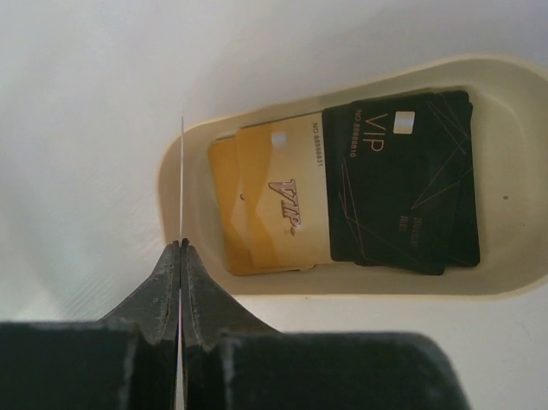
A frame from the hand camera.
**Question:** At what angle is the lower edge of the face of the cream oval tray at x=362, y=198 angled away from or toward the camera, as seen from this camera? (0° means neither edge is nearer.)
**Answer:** 3° away from the camera

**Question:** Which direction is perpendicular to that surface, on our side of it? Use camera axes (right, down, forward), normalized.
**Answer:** [-0.28, 0.06, -0.96]

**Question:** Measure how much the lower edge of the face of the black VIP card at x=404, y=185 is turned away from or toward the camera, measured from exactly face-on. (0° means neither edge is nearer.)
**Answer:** 0°

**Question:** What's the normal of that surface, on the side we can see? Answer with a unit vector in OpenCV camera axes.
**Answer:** [-0.26, 0.05, -0.96]

